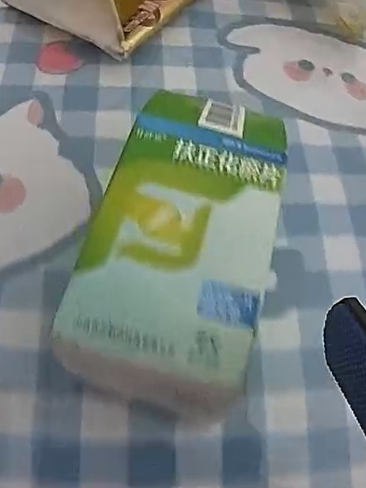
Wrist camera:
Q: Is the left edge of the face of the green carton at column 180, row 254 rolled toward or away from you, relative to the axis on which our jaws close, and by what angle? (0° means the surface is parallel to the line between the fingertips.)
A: 0°.
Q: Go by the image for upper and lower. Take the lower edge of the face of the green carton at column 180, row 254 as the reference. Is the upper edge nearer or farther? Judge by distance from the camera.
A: Farther.
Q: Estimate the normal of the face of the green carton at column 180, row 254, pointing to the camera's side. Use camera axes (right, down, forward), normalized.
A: (0.11, -0.46, -0.88)
